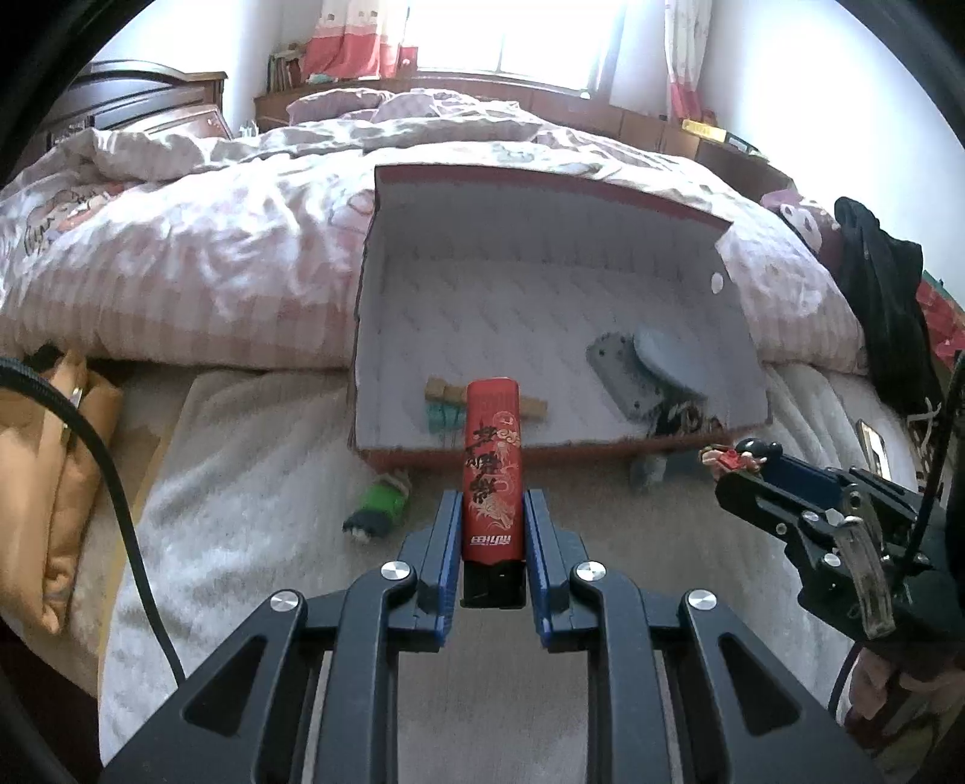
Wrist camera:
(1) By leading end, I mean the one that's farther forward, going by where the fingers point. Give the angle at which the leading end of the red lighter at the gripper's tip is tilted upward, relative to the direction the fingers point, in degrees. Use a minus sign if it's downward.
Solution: 44
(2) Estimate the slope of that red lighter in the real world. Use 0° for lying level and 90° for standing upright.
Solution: 13 degrees
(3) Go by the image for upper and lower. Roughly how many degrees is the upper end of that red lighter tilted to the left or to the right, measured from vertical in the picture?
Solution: 0 degrees
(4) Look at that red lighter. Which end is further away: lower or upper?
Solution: upper
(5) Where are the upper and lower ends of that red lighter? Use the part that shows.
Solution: [493, 378] and [493, 608]
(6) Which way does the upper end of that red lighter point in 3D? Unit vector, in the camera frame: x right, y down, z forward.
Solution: [0.01, -0.84, 0.54]
